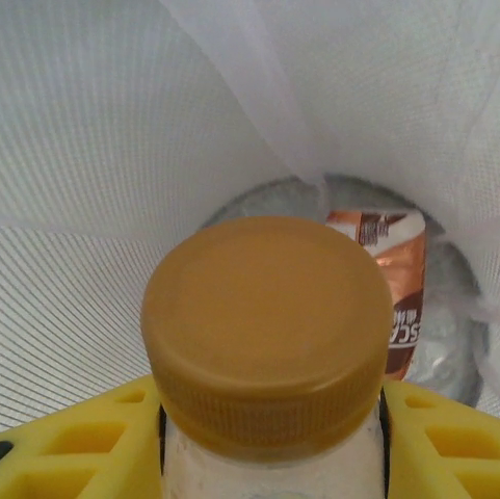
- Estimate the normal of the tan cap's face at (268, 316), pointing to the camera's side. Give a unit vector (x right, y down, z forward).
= x=-0.03, y=-0.75, z=-0.67
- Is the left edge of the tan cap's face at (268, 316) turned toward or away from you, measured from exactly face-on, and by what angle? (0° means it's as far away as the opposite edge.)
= 0 degrees
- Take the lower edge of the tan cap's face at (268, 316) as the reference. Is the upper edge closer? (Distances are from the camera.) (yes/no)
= no
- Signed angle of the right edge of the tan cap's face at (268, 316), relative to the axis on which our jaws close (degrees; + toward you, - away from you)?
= -1
